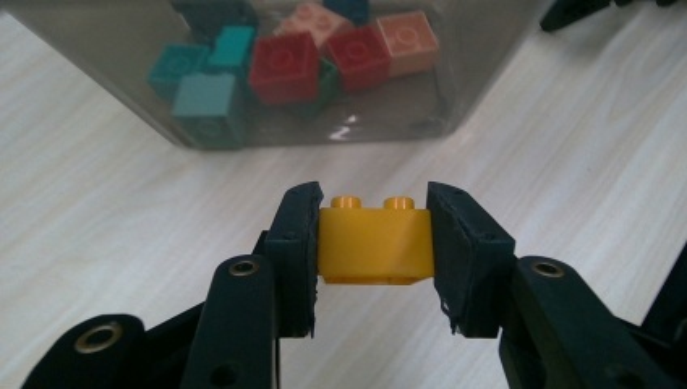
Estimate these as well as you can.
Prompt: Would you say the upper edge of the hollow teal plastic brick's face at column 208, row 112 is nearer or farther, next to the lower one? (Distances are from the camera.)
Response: Nearer

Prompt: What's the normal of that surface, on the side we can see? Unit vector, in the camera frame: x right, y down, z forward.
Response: (-0.01, 0.95, -0.32)

